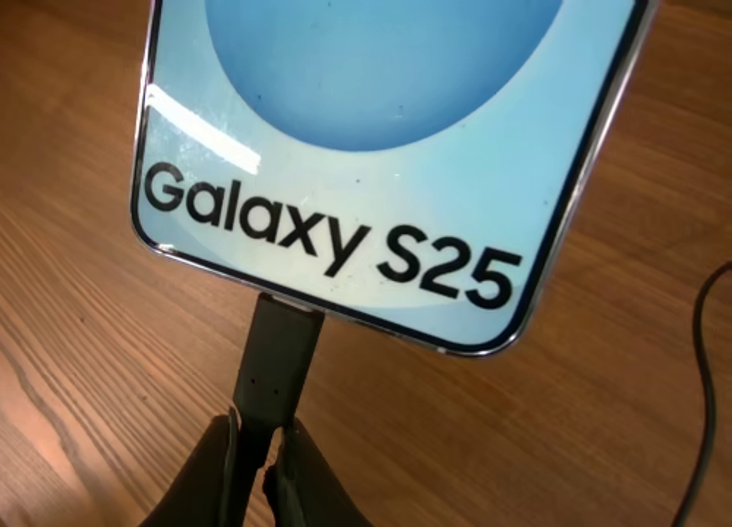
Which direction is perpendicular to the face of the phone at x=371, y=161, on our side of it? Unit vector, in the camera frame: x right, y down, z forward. x=-0.13, y=0.21, z=-0.97
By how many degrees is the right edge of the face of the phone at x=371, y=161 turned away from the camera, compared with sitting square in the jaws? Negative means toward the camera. -20
